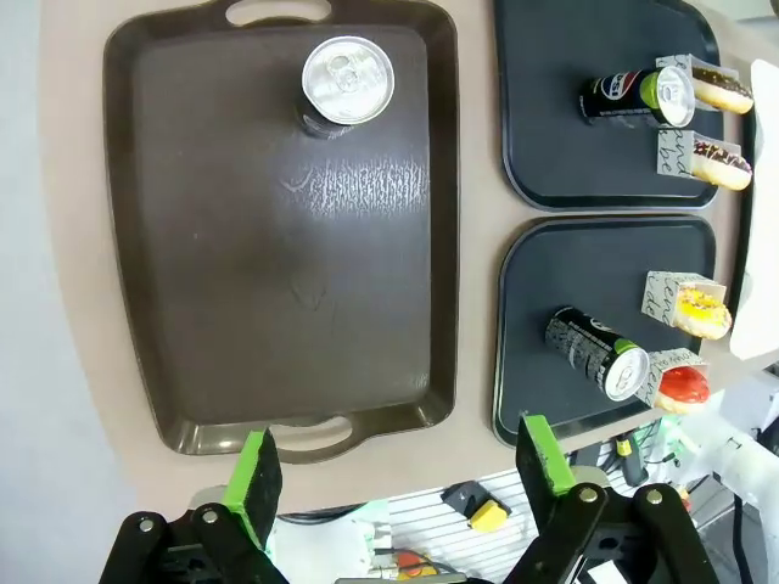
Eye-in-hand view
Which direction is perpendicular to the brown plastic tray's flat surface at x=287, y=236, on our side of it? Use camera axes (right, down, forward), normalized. x=0.22, y=0.29, z=-0.93
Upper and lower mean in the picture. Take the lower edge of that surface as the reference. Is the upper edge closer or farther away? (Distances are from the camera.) Closer.
